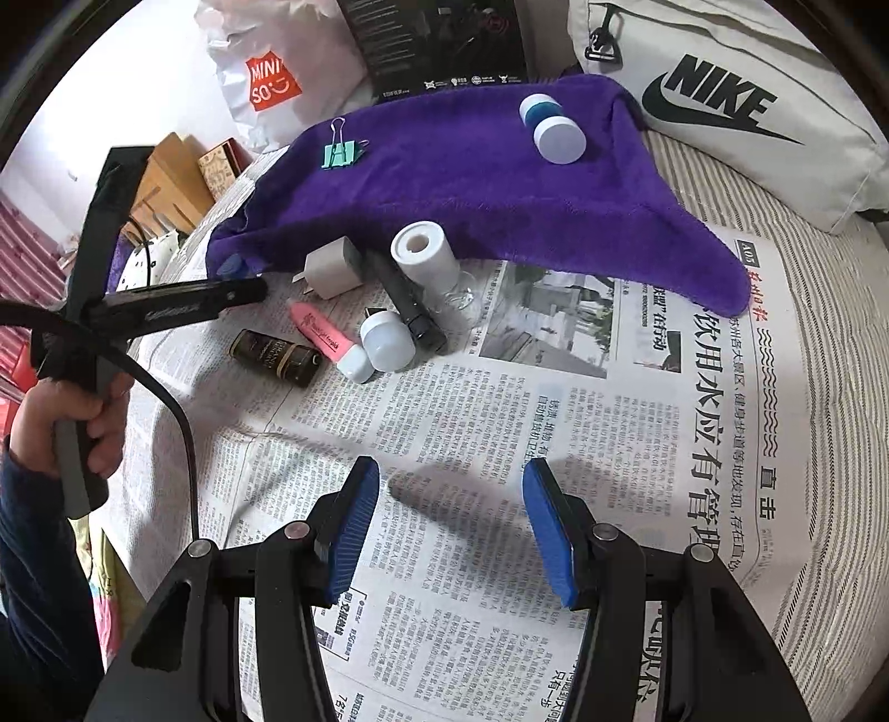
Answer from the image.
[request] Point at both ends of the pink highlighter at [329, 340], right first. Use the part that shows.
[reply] [369, 377] and [289, 303]
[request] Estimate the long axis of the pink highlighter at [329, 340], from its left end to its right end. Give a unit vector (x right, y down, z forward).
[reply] (0.72, 0.51, -0.48)
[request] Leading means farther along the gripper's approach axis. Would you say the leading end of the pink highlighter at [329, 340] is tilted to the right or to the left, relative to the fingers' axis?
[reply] to the left
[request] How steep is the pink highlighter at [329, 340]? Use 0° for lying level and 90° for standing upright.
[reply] 0 degrees
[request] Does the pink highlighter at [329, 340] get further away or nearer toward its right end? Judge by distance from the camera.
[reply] nearer
